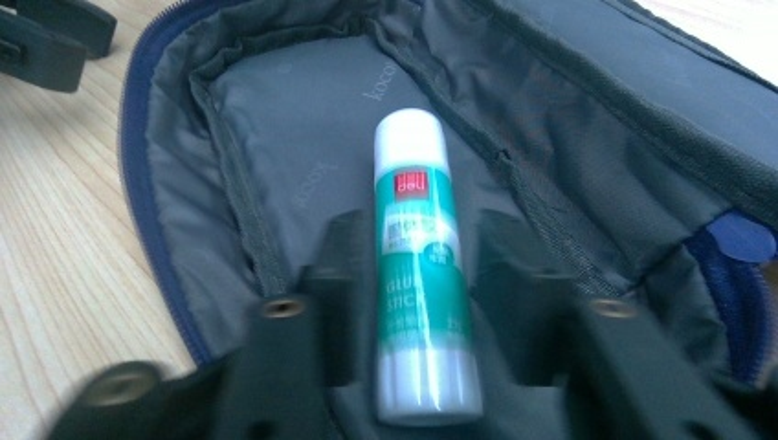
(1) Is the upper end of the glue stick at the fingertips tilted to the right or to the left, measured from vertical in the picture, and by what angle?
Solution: 3° to the left
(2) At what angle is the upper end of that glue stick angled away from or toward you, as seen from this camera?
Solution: 30° away from me
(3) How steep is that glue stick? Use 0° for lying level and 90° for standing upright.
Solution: 1°
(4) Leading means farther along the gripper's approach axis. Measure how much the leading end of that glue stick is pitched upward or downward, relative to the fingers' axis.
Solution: 40° upward
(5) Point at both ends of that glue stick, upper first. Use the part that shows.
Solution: (408, 108) and (426, 424)
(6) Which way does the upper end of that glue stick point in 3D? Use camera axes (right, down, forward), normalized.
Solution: (-0.01, -0.85, 0.53)
